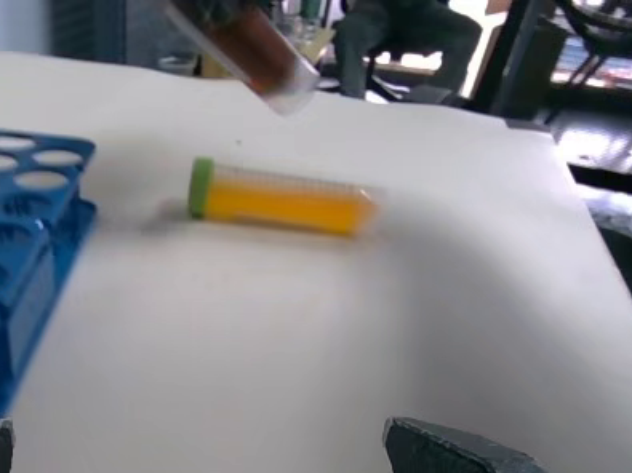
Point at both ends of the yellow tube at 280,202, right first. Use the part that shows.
374,215 and 189,190

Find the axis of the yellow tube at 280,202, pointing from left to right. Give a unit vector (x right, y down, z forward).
x=0.98, y=0.16, z=0.15

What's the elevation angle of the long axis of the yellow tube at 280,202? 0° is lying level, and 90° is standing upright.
1°

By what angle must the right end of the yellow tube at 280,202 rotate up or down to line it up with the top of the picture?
turn it up by 8°

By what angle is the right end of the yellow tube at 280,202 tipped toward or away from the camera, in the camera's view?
away by 5°

